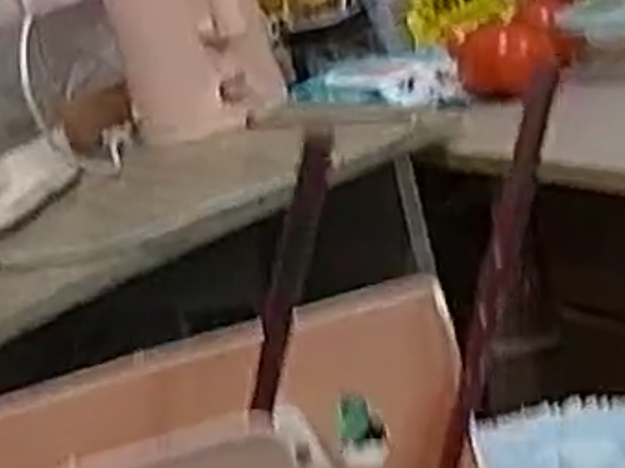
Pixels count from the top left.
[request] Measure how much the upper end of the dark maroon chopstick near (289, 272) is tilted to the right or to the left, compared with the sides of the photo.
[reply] 13 degrees to the right
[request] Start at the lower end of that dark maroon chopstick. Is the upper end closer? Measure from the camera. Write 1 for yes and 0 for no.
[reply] 1
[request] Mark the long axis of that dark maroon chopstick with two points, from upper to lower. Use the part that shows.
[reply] (323, 131) and (258, 415)
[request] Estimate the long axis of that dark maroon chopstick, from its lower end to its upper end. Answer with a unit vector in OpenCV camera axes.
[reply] [0.21, -0.92, -0.33]
